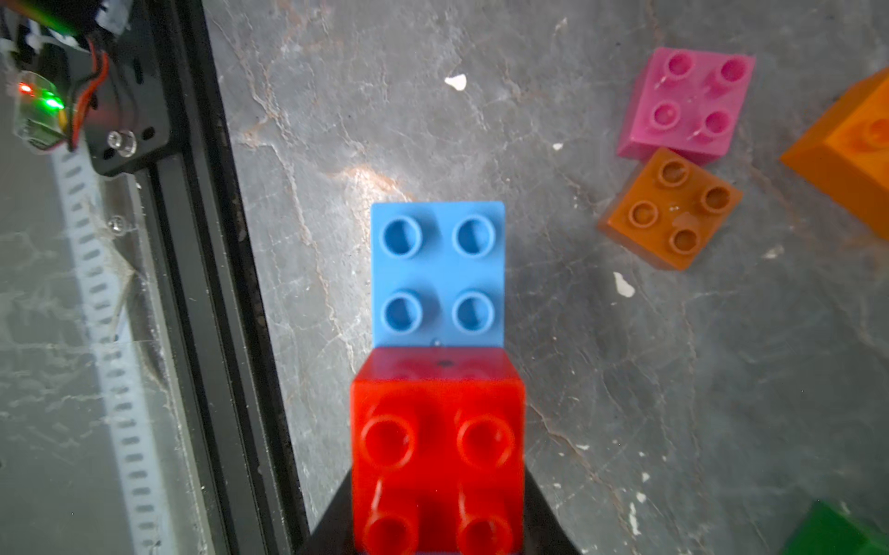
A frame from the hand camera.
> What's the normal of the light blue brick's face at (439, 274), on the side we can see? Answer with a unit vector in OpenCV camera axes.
x=0.03, y=0.06, z=-1.00
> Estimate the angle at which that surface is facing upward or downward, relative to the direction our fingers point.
23° up
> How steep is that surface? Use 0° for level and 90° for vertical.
14°
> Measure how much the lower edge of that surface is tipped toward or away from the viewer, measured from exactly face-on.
3° away
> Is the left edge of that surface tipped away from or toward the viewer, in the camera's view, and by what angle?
1° toward
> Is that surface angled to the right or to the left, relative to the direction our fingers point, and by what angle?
1° right
